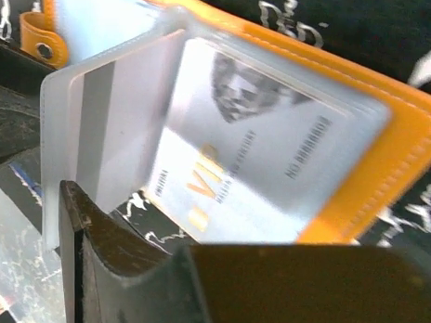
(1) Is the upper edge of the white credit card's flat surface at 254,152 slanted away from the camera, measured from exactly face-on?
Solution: No.
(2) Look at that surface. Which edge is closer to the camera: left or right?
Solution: Right.
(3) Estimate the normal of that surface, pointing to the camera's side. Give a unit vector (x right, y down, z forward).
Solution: (-0.57, 0.44, -0.69)
